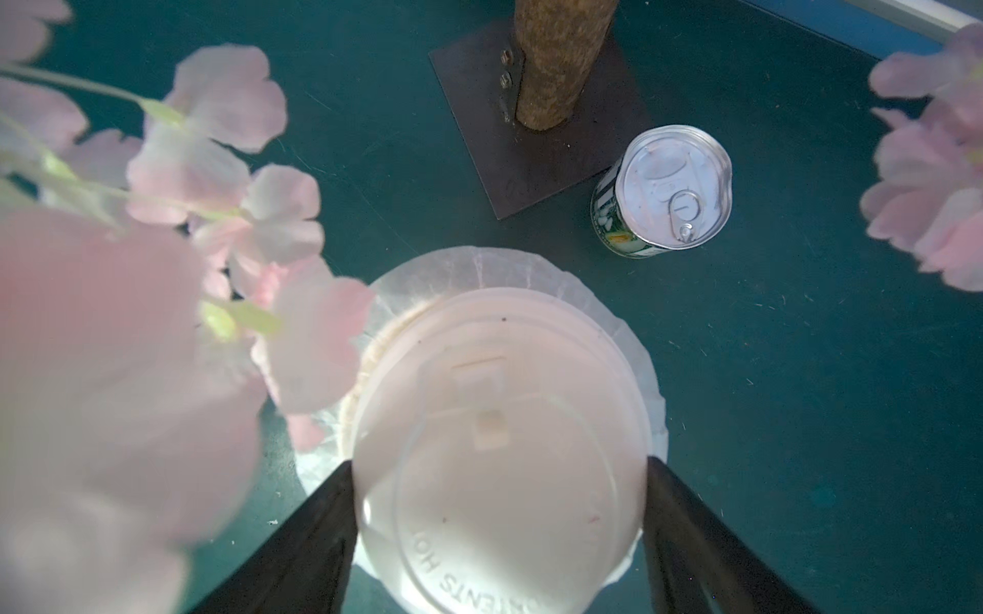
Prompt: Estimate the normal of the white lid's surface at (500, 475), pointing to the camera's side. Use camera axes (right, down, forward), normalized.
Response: [0.04, -0.05, -1.00]

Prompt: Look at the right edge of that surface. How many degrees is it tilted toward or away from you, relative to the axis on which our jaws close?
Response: 2 degrees away from me

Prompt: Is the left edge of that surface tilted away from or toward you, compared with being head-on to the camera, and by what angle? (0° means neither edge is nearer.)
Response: 4 degrees toward me

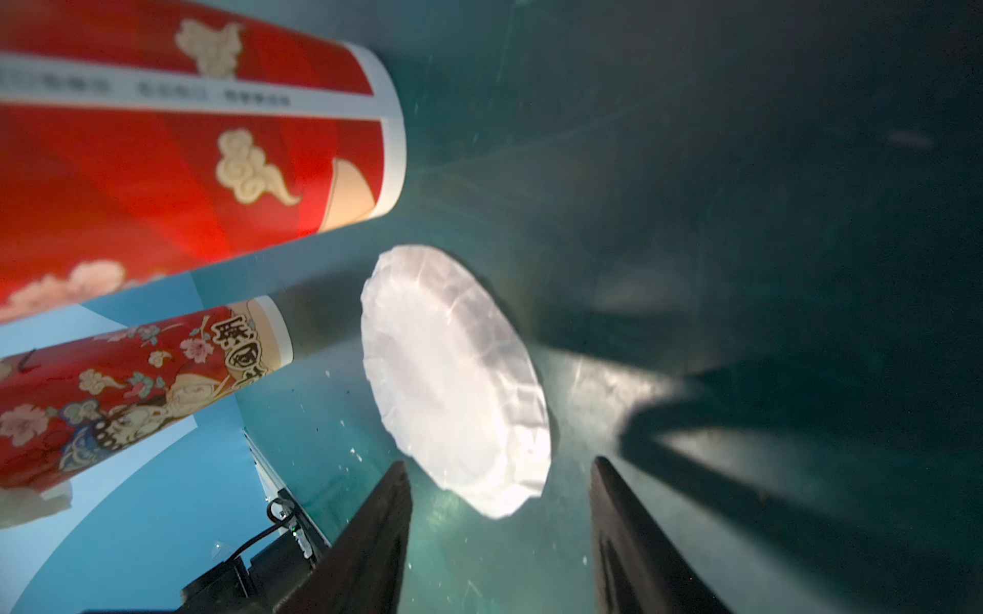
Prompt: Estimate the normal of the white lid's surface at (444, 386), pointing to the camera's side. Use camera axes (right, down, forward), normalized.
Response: [-0.64, 0.30, -0.71]

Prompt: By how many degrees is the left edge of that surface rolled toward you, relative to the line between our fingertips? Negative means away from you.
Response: -40

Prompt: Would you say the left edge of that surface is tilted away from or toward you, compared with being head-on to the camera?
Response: Away from me

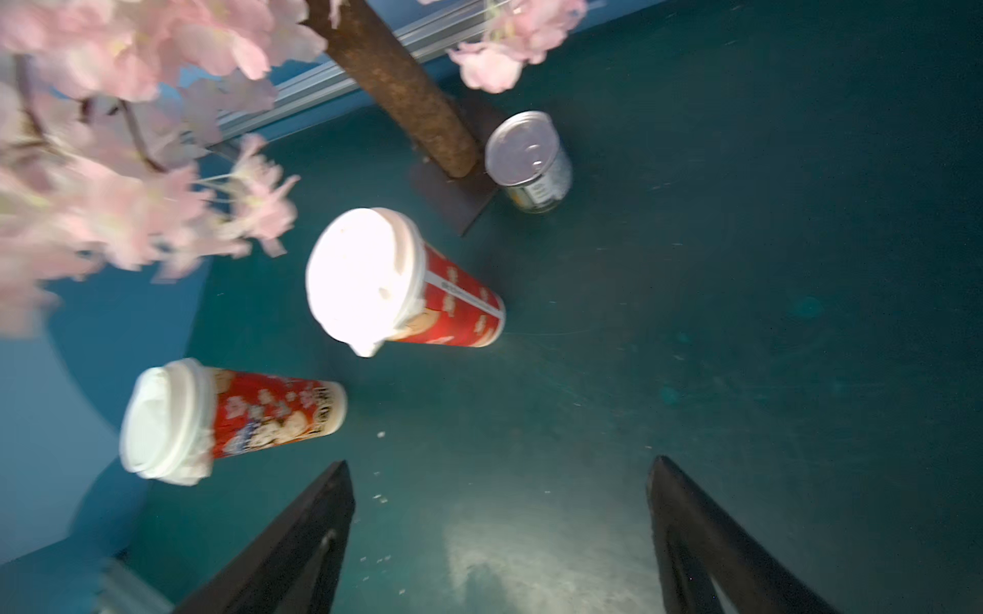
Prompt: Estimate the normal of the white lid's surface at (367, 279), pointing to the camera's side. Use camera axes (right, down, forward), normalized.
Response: [-0.41, -0.14, -0.90]

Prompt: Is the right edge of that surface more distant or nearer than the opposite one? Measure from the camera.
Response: Nearer

